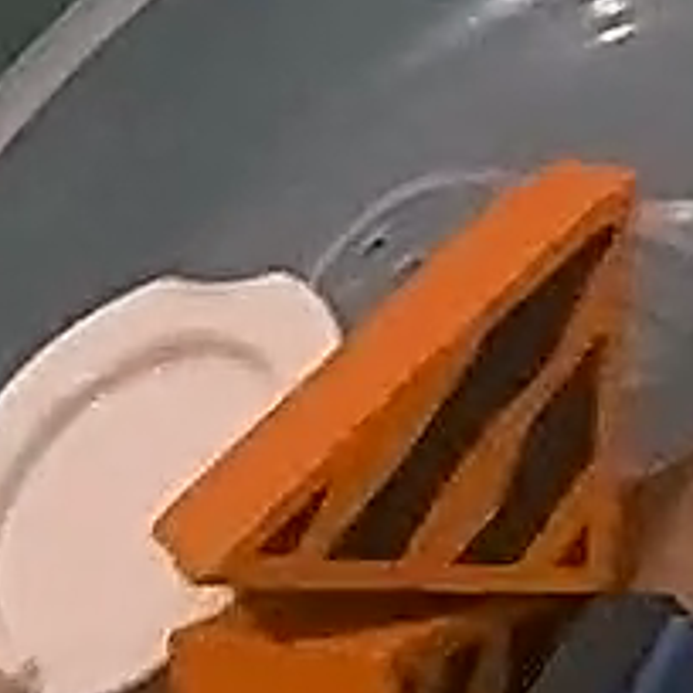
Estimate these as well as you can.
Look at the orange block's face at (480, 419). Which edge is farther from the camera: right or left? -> the right edge
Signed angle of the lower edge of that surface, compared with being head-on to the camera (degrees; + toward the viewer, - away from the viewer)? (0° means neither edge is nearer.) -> -5
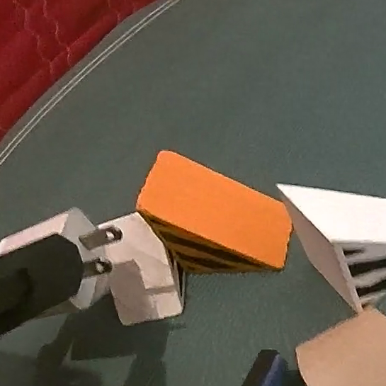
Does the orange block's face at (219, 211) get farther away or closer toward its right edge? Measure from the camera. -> farther away
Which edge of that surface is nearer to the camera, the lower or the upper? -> the lower edge
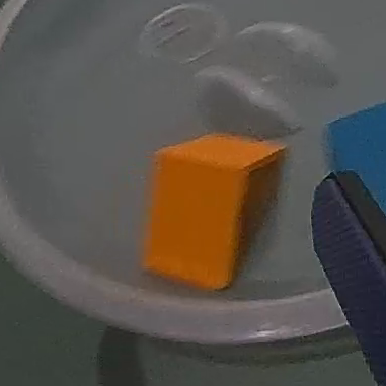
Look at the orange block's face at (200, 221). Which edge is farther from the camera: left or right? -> the left edge
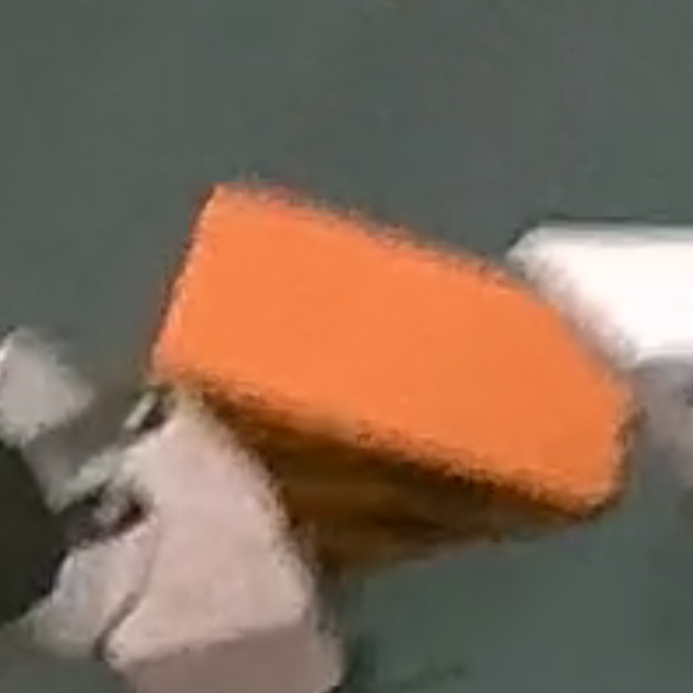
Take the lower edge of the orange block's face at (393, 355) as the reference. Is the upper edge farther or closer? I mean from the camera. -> farther
